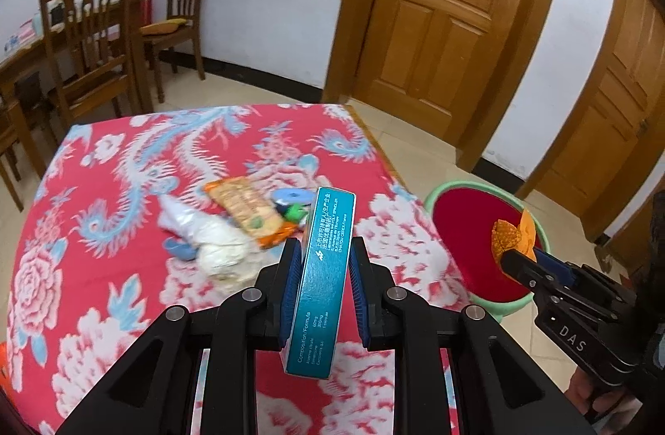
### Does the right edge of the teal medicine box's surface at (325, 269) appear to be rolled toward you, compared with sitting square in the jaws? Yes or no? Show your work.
Normal (right, down, forward): [0.20, -0.42, -0.89]
Line between the fingertips: [1.00, 0.00, 0.04]
Result: No.

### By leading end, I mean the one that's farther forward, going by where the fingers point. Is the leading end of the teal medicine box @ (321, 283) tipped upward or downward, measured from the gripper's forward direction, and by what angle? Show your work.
Ends: upper (335, 188); lower (307, 377)
Axis, lower to upper (right, down, forward): [0.12, -0.89, 0.44]
Fingers: [-0.03, -0.40, 0.91]
Result: Upward by 40 degrees.

